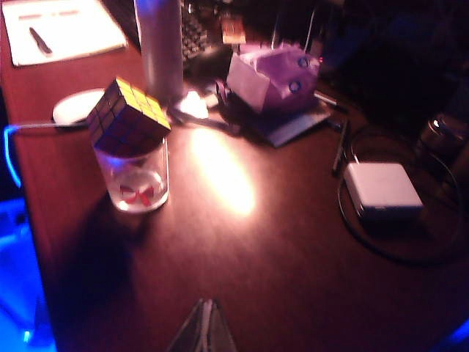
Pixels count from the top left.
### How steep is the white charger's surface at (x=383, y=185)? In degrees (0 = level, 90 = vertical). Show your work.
Normal (right, down, forward): [0.05, -0.68, -0.74]
Up: [0.07, -0.69, -0.72]
Result: 1°.

